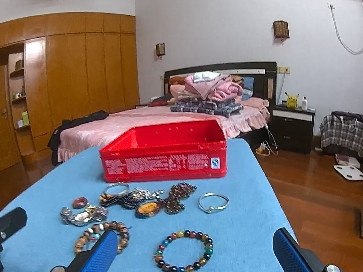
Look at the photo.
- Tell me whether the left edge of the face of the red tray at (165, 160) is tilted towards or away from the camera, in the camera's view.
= Away.
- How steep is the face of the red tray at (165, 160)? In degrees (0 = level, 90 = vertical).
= 89°.
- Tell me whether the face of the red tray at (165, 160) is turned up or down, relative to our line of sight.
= Down.
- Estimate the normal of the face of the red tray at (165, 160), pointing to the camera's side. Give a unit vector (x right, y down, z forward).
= x=-0.08, y=0.24, z=-0.97
